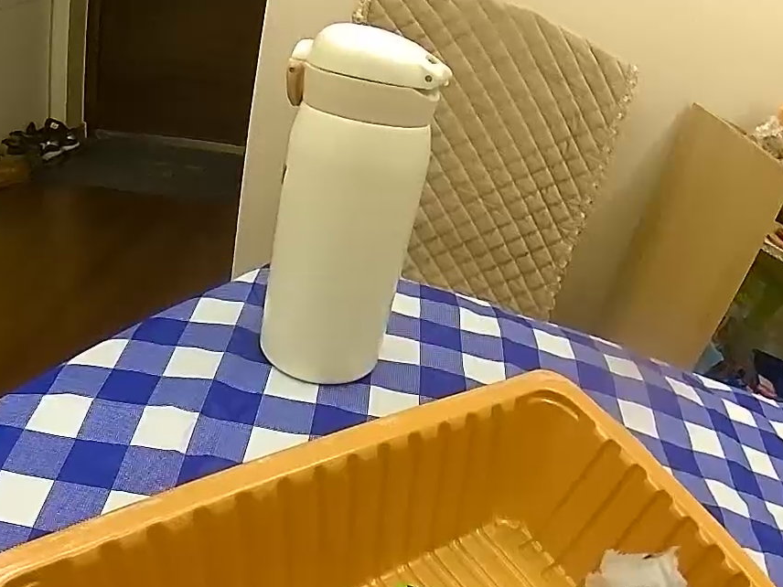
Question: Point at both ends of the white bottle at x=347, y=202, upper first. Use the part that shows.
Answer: x=375, y=25 and x=318, y=384

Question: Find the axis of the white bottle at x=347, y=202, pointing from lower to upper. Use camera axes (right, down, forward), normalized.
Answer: [0.19, -0.86, -0.47]

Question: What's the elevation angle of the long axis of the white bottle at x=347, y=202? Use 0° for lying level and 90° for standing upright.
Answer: 88°

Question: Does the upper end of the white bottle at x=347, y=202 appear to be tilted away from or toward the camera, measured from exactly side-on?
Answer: toward the camera

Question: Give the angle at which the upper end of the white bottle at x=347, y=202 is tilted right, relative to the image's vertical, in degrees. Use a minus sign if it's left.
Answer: 9

